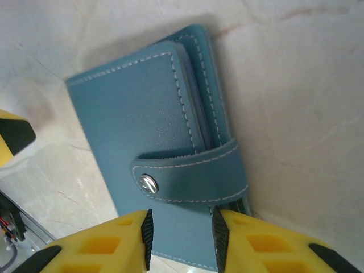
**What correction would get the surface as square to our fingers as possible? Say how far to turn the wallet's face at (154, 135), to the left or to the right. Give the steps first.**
Normal (right, down, forward): x=-0.51, y=0.37, z=-0.77
Fingers: x=-0.01, y=-0.44, z=0.90
Result: turn it 31 deg to the right

